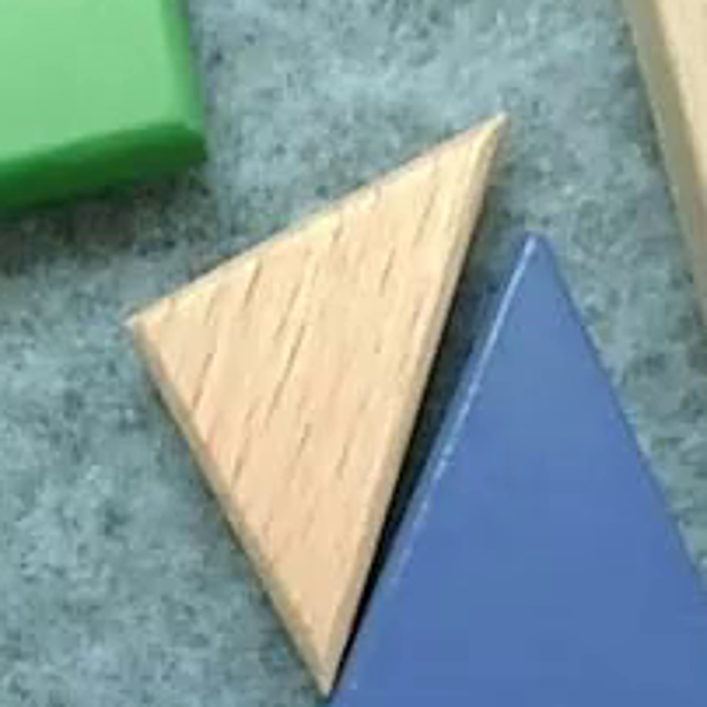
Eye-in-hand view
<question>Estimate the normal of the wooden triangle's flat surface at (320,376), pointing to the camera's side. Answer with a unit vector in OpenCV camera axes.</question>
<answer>(0.02, -0.26, -0.97)</answer>
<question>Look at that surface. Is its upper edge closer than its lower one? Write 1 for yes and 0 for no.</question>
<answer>0</answer>
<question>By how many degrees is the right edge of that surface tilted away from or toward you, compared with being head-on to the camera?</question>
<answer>0 deg.</answer>
